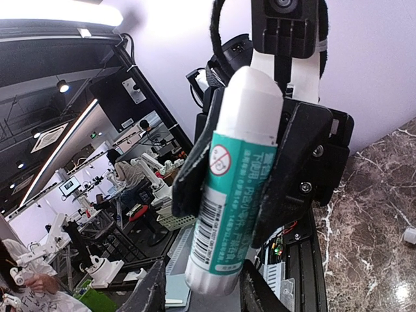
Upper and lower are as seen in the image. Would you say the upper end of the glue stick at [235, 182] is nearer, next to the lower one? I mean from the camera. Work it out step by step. Ends: upper [256, 68]; lower [207, 295]
Axis, lower to upper (right, down, forward): [0.18, -0.97, -0.14]
Result: Yes.
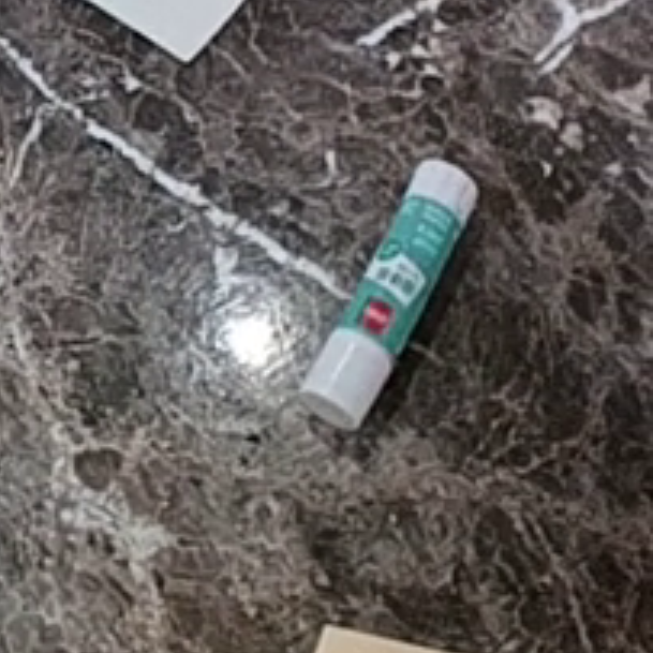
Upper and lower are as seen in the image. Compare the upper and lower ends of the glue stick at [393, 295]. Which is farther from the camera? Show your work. Ends: upper [457, 168]; lower [322, 418]
Axis, lower to upper (right, down, forward): [0.49, -0.81, 0.32]
Result: Upper.
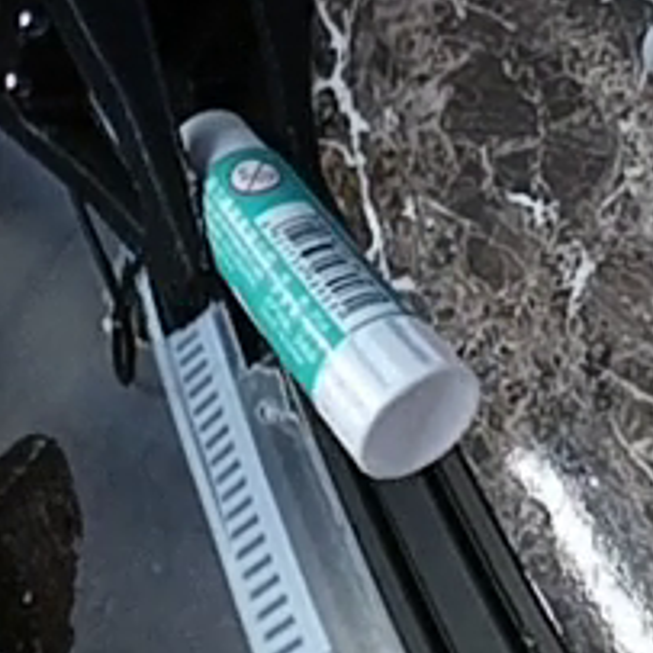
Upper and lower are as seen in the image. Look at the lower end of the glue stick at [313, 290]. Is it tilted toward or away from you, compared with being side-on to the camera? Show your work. Ends: lower [437, 460]; upper [196, 116]
Axis, upper to lower (right, down, forward): [0.46, 0.67, -0.59]
Result: Toward.
